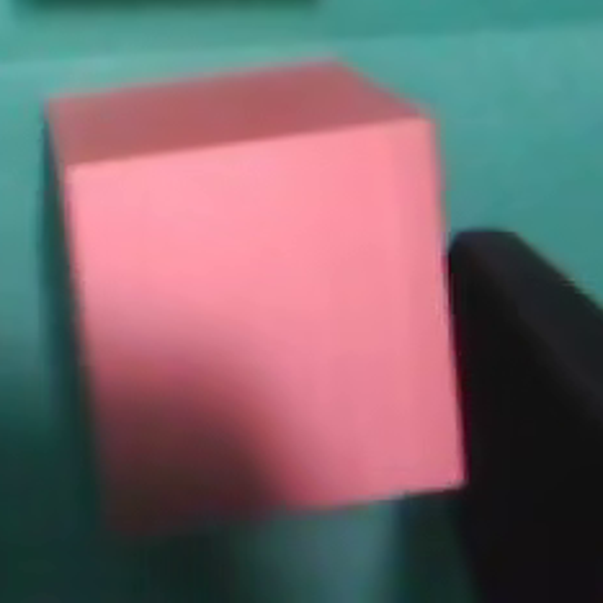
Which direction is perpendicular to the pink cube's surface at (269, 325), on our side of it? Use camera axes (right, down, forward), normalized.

x=0.22, y=0.33, z=-0.92

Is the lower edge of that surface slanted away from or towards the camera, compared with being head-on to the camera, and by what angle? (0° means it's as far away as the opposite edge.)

21° away from the camera

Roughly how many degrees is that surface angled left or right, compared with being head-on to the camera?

12° right

